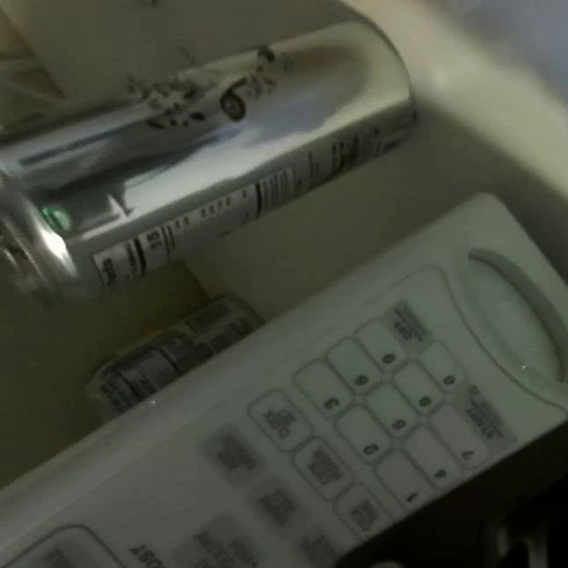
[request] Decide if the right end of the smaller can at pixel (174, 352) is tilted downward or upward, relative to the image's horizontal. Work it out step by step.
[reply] Ends: right (249, 305); left (89, 404)
Result: Up.
